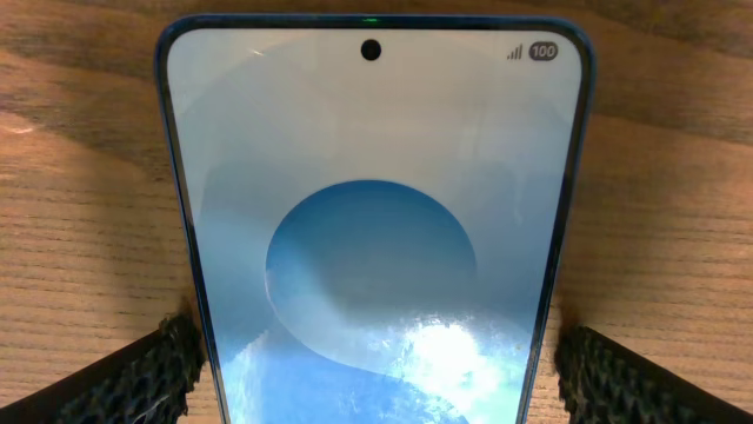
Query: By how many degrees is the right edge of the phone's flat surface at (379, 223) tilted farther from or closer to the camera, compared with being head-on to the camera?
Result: closer by 1 degree
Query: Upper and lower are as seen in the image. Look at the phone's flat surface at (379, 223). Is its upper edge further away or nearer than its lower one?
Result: nearer
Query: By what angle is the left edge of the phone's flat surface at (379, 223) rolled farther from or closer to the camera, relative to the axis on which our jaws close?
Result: farther by 1 degree
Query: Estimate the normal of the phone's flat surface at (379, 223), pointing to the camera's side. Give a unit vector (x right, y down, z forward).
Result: [-0.02, 0.37, -0.93]
